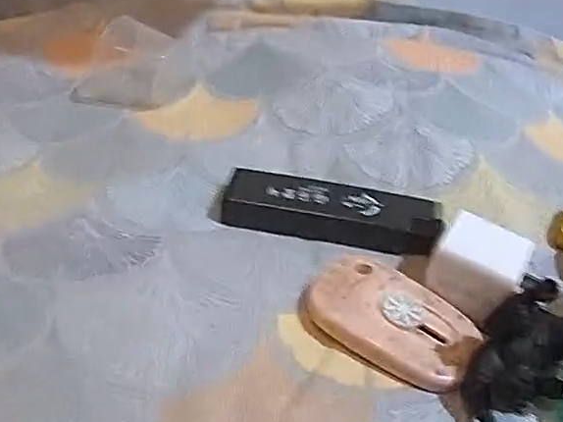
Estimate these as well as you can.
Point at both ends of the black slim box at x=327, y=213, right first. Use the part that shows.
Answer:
x=442, y=234 and x=210, y=195
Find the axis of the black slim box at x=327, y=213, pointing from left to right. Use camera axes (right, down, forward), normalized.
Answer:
(0.98, 0.16, -0.09)
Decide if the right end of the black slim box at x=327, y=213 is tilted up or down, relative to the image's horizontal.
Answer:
Down
